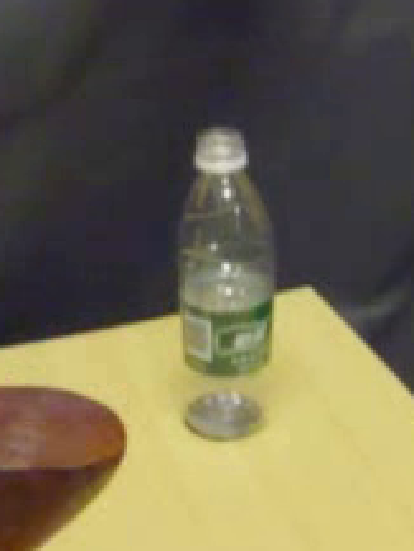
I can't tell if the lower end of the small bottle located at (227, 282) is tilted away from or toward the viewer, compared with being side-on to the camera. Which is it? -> away
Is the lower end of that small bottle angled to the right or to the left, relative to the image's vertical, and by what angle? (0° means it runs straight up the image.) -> right by 1 degree
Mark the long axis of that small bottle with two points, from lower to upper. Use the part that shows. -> (223, 437) and (220, 127)
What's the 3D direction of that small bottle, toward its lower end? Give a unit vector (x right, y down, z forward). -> [0.02, 0.94, 0.33]
